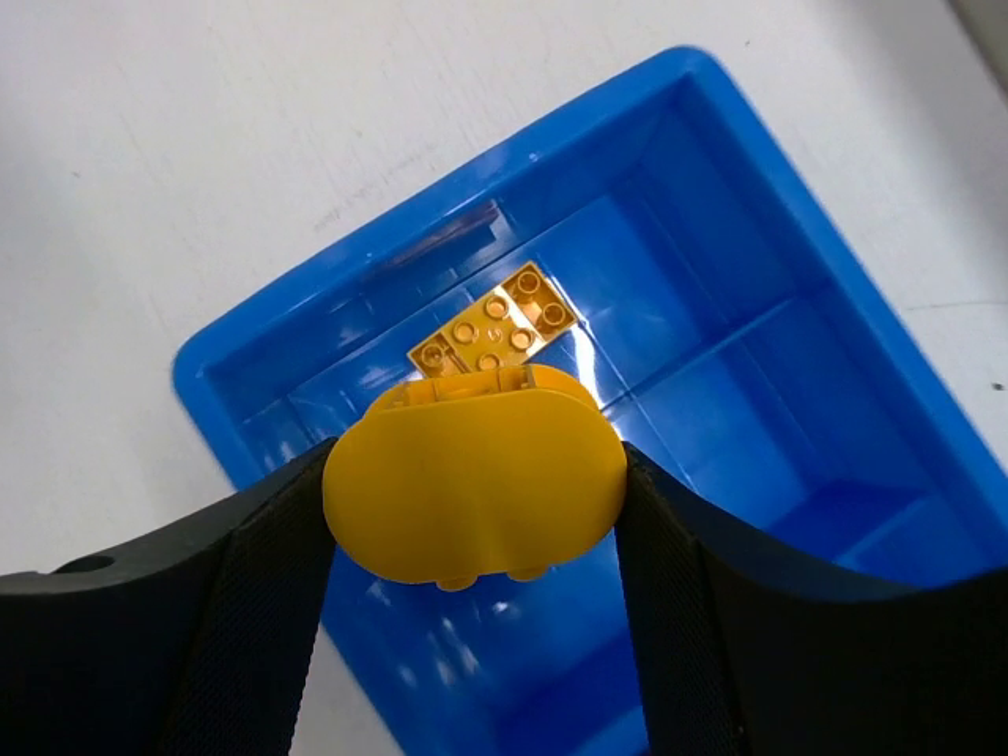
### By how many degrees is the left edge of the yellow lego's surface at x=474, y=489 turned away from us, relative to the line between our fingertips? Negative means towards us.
-1

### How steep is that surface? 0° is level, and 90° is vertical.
16°.

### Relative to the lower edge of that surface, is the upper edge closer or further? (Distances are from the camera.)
Closer.

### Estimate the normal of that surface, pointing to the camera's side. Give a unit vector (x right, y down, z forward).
(0.01, 0.15, -0.99)

